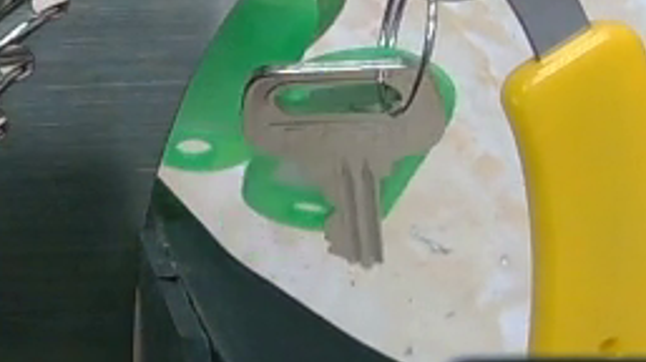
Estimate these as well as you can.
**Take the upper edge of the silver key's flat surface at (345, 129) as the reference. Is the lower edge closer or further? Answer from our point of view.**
Further

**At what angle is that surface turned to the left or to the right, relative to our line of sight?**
Right by 14°

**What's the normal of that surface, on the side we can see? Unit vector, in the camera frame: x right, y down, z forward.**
[0.19, 0.52, -0.83]

